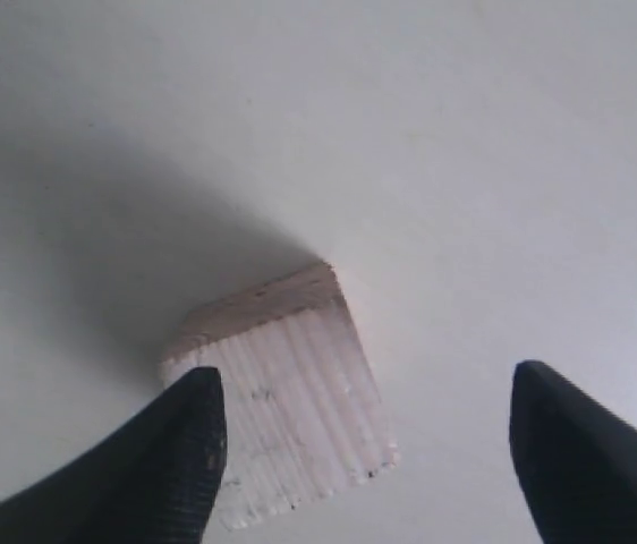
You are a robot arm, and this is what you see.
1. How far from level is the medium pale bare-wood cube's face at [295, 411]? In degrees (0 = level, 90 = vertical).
1°.
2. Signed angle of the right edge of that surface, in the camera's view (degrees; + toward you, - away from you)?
-1
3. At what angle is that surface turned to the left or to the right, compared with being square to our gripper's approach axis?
7° to the right.
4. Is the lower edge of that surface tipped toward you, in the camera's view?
No.
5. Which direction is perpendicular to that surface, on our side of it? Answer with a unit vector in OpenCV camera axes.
x=0.06, y=0.19, z=-0.98
